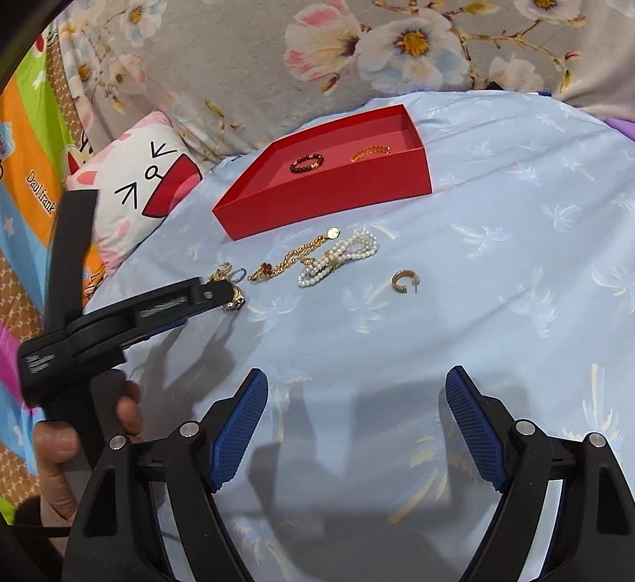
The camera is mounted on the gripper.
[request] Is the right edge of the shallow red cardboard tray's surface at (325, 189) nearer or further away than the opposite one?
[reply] nearer
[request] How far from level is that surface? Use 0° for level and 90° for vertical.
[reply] 89°
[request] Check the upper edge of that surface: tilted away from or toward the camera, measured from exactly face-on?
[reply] toward
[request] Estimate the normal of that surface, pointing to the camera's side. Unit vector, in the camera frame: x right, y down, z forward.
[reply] (-0.15, 0.76, -0.63)
